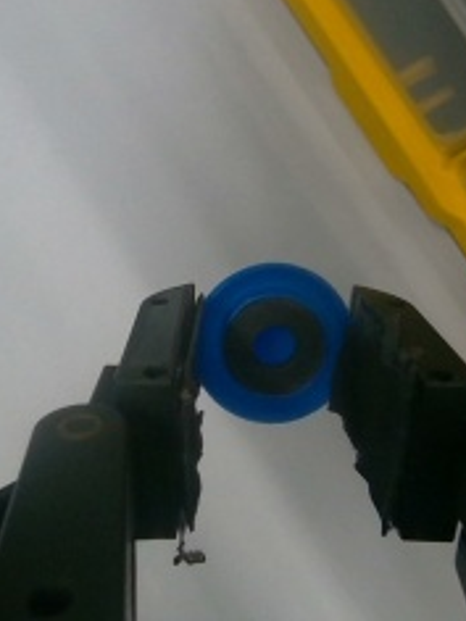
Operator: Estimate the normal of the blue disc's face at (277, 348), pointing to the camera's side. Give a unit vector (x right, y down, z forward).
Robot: x=0.09, y=0.38, z=-0.92
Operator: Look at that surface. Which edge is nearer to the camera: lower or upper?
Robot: Upper.
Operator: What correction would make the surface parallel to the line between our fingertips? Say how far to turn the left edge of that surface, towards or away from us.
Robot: Turn it away from us by 3 deg.
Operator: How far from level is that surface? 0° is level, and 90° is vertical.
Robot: 25 deg.
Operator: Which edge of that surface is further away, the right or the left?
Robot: Right.
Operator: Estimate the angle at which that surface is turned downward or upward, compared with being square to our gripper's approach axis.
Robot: Down by 4 deg.
